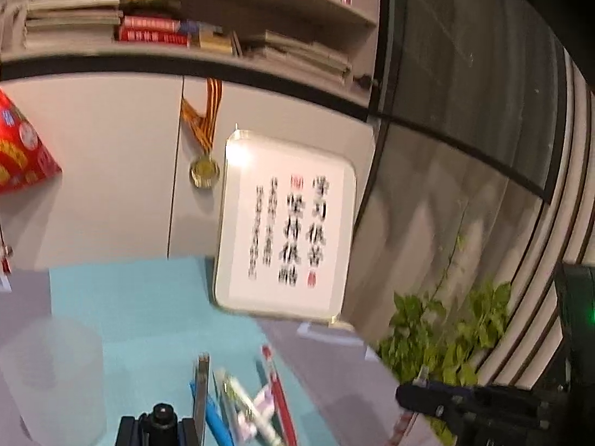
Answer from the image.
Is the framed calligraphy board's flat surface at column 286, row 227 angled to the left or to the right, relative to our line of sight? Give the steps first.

Normal (right, down, forward): (0.37, -0.06, -0.93)
Result: Right

